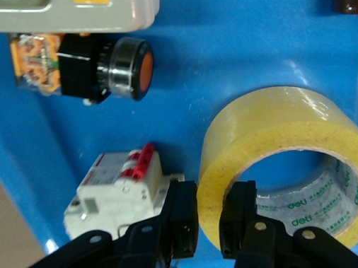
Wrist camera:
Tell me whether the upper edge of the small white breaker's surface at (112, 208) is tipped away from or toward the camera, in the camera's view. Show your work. Normal (right, down, forward): [-0.11, 0.54, -0.84]
Result: Toward.
